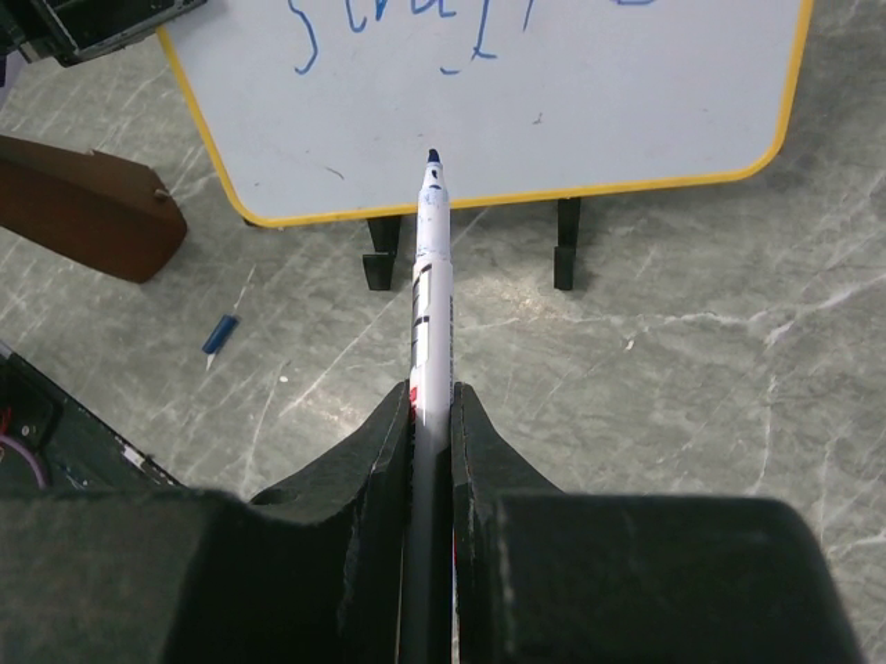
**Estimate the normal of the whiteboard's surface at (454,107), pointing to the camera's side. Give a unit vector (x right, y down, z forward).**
[-0.14, 0.61, -0.78]

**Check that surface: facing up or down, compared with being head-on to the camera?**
Down.

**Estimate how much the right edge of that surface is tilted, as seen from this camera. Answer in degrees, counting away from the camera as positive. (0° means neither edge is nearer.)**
-7

